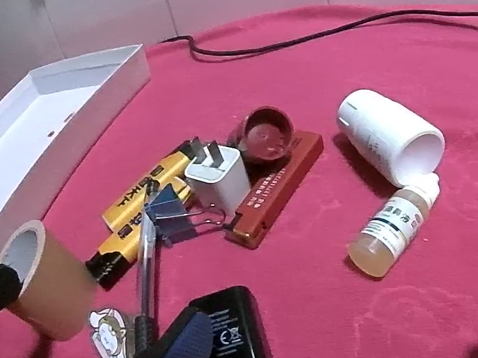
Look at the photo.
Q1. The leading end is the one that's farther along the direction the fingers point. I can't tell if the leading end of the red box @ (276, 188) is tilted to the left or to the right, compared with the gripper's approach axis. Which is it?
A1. right

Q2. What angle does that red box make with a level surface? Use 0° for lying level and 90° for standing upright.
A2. 0 degrees

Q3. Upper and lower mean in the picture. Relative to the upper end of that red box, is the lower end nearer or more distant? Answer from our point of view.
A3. nearer

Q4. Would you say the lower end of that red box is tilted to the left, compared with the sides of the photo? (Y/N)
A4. Y

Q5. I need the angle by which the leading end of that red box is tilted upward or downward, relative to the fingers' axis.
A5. 37 degrees up

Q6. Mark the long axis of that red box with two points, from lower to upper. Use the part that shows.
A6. (235, 244) and (319, 133)

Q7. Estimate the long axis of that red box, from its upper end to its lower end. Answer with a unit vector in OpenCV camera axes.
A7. [-0.58, 0.68, -0.45]

